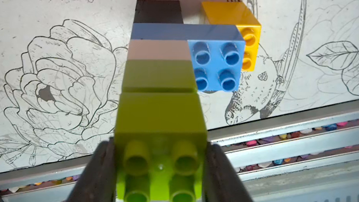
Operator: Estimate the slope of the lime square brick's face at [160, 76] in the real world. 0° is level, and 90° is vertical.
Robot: 89 degrees.
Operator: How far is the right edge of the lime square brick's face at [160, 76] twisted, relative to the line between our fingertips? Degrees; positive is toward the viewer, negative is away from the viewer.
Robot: -1
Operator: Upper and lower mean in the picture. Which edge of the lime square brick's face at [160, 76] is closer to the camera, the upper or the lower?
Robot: The lower edge.
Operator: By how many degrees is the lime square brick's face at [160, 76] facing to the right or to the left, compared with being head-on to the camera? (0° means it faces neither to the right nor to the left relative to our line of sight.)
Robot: 2 degrees to the right.
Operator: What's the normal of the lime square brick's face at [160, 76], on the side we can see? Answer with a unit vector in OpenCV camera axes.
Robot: [0.05, -0.76, -0.65]
